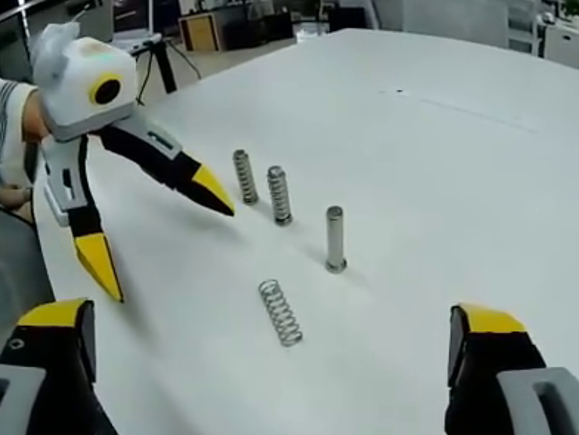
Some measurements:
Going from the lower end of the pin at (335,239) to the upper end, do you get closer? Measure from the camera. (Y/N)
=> Y
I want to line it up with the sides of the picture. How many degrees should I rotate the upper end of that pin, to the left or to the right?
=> Turn it 1 deg right.
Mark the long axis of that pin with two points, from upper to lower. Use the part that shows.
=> (334,206) and (335,273)
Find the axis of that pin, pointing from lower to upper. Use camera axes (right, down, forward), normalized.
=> x=-0.11, y=-0.73, z=-0.68
